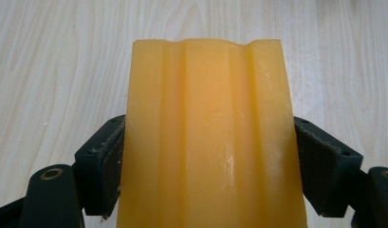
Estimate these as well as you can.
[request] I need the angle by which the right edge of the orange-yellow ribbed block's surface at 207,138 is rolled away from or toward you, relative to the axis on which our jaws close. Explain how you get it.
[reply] Normal (right, down, forward): [0.02, -0.24, -0.97]
Line between the fingertips: [1.00, 0.01, 0.03]
Result: 1° toward
